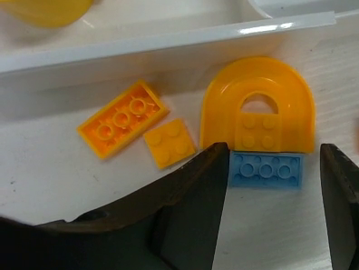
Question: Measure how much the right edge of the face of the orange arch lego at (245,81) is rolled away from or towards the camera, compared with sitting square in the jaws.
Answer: 9° away.

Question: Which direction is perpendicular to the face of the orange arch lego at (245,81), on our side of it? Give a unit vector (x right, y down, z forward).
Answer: [-0.15, 0.05, -0.99]

